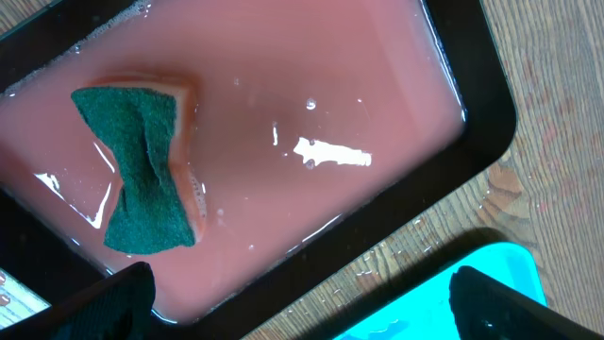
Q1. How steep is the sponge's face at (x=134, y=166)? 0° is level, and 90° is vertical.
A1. 13 degrees

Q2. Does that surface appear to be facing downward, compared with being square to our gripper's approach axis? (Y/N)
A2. N

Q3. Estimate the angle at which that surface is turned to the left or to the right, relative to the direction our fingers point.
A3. 0 degrees

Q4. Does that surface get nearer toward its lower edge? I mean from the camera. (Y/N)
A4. N

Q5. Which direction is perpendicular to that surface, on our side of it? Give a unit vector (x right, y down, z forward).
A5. x=0.00, y=0.29, z=-0.96

